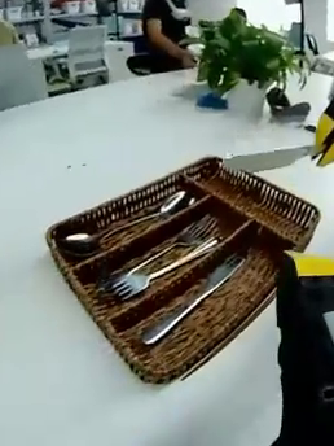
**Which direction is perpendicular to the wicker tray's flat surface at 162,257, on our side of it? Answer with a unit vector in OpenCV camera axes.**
[0.06, -0.73, -0.68]

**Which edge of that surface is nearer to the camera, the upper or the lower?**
Lower.

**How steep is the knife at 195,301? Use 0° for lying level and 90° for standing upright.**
2 degrees.

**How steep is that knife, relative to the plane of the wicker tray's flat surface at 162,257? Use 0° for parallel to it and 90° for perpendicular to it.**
2 degrees.

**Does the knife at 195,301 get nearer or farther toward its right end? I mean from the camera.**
Farther.

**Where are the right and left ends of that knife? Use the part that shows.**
240,255 and 145,342

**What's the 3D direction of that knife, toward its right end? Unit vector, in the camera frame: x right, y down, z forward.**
[0.68, -0.45, 0.58]

